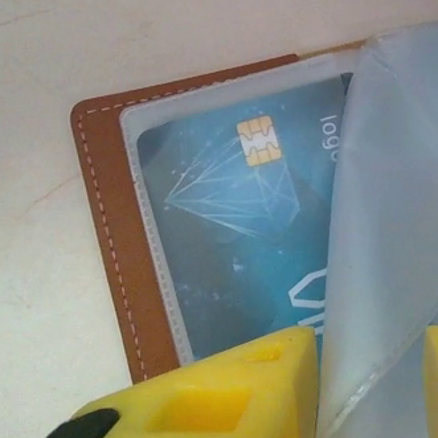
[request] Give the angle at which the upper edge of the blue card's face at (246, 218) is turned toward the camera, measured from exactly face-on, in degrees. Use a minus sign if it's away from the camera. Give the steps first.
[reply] Normal (right, down, forward): x=-0.18, y=-0.03, z=-0.98
Result: -2
